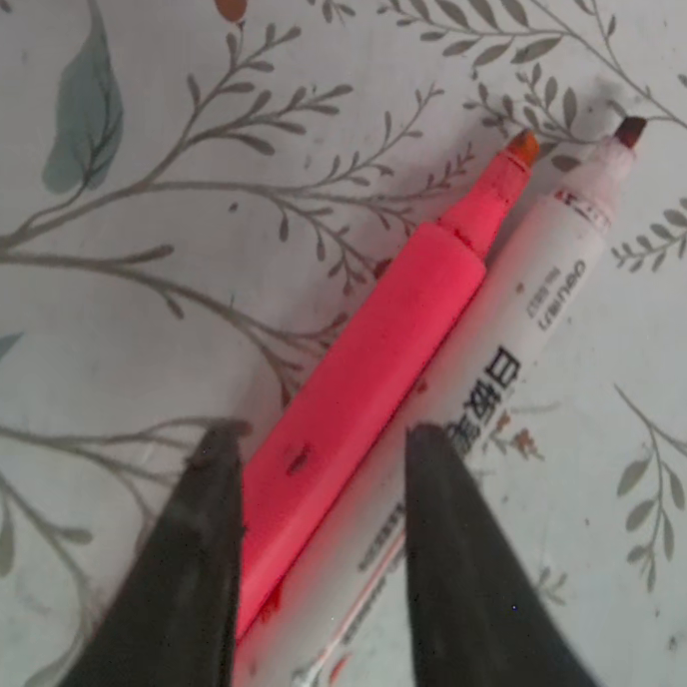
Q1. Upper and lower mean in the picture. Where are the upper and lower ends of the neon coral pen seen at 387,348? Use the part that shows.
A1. 530,132 and 213,607

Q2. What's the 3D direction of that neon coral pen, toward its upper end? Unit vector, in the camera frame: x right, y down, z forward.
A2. (0.61, -0.79, -0.02)

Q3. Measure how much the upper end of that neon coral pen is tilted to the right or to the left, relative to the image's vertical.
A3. To the right by 34°.

